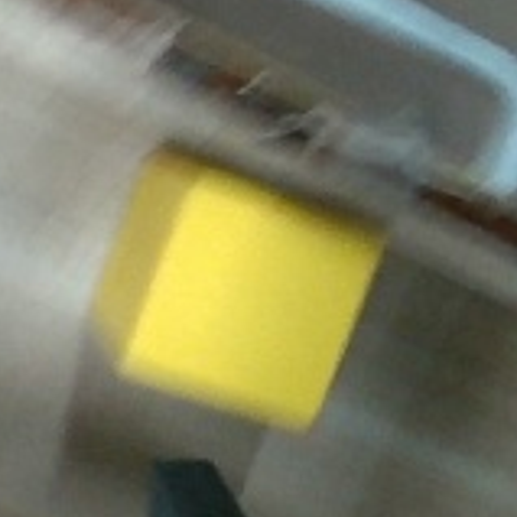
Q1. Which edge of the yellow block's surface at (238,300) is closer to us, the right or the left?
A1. the left edge

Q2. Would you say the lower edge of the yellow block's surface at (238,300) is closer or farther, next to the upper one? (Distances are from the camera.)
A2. farther

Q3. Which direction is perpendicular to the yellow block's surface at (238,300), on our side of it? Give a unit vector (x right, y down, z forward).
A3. (0.26, 0.28, -0.93)

